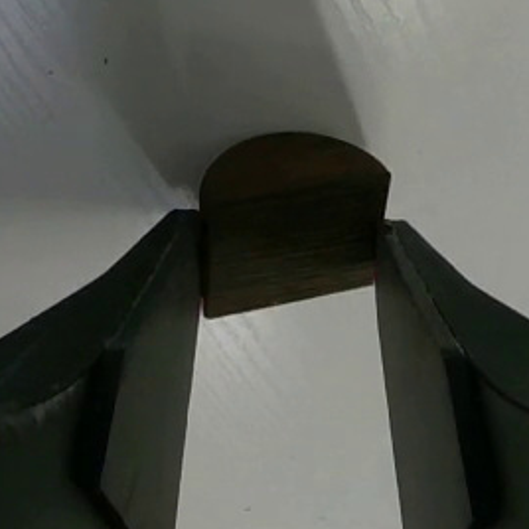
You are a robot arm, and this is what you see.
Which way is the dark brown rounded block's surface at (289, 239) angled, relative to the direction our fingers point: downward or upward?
Up.

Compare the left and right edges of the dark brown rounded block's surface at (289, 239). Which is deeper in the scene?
Right.

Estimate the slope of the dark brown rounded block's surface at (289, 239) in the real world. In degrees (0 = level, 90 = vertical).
8°.

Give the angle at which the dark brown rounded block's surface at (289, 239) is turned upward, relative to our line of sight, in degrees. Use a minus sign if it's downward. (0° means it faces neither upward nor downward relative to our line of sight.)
-37

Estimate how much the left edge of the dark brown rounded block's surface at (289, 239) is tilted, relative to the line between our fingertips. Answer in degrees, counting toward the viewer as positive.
11

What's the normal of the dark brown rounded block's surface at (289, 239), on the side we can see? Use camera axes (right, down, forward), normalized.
(0.17, 0.61, -0.77)

